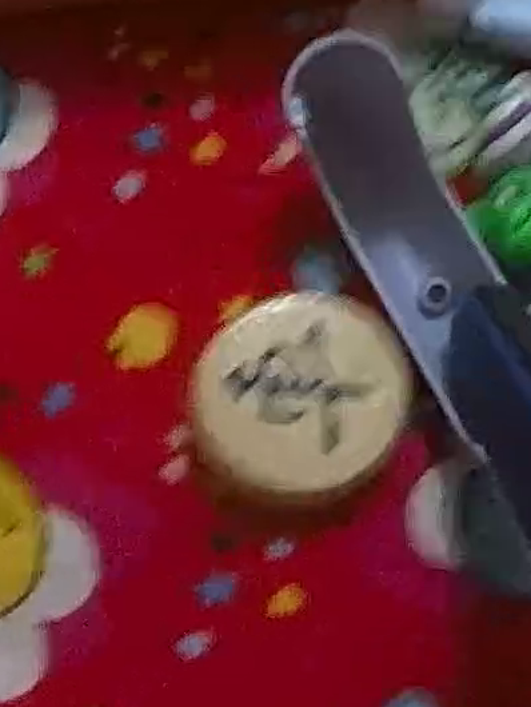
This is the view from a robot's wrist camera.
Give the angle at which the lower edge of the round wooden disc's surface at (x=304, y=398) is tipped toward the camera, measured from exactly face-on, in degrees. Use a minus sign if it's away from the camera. 5
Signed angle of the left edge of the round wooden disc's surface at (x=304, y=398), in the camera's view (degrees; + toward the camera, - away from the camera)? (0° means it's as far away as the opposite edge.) 7
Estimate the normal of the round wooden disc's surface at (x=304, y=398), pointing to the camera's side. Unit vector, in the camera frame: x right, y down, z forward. (0.07, -0.15, -0.99)
